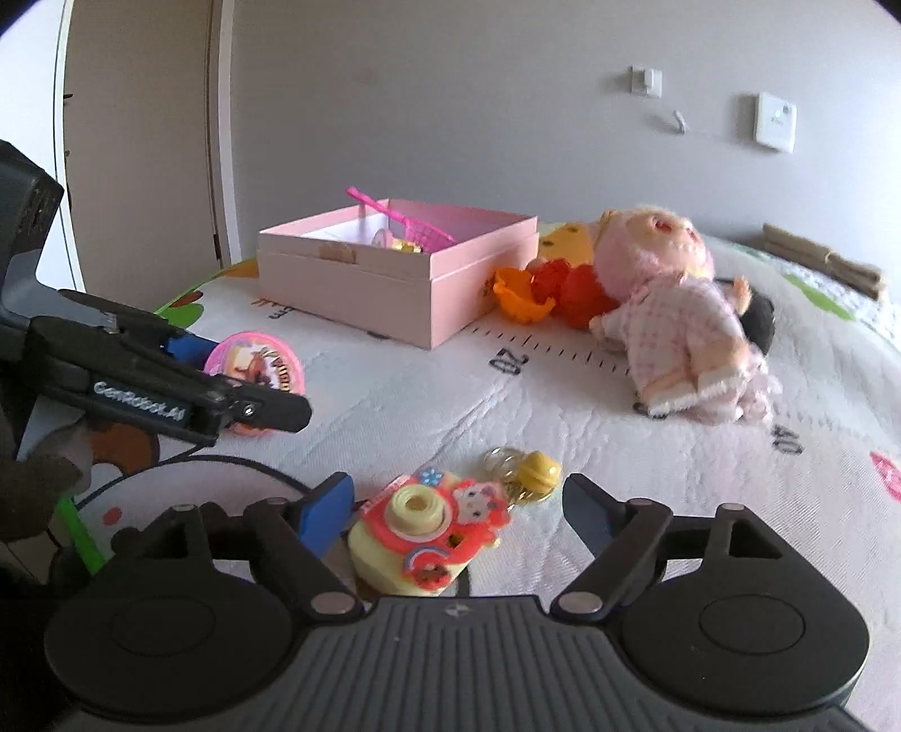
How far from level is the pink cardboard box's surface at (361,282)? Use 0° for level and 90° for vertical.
87°

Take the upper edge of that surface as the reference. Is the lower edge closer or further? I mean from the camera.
further

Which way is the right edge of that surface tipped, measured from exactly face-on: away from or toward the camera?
toward

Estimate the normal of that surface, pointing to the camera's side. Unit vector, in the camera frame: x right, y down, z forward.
x=-0.48, y=0.38, z=-0.79

